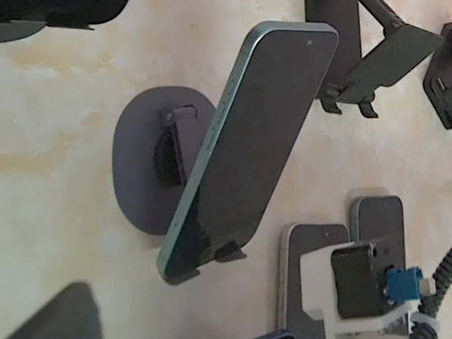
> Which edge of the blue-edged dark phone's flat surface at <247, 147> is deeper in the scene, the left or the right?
right
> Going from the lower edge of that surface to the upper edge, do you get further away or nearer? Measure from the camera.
nearer
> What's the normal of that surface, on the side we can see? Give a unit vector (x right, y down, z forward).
(0.61, 0.60, -0.52)
